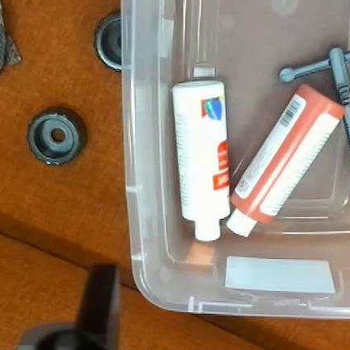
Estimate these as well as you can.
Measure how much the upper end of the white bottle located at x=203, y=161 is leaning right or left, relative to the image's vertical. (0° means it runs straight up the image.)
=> 4° left
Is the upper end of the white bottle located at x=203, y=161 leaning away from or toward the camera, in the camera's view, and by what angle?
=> 26° toward the camera
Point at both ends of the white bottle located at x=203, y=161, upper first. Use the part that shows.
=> x=198, y=80 and x=208, y=241
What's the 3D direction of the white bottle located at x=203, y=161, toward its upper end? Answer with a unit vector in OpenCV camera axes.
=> x=-0.08, y=-0.89, z=-0.44
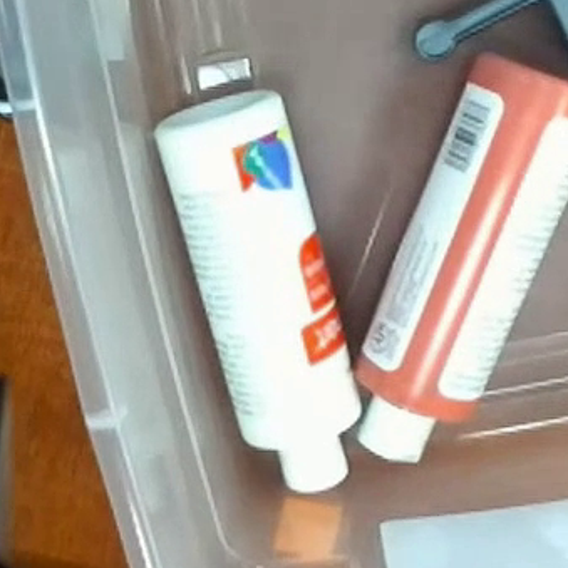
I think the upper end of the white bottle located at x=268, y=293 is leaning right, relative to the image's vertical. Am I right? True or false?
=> False
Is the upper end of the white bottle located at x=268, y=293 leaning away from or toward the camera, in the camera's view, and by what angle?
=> 30° toward the camera
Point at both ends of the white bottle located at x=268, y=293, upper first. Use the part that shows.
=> x=223, y=96 and x=314, y=494
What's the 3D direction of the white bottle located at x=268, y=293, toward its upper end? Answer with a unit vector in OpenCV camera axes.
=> x=-0.19, y=-0.85, z=-0.49
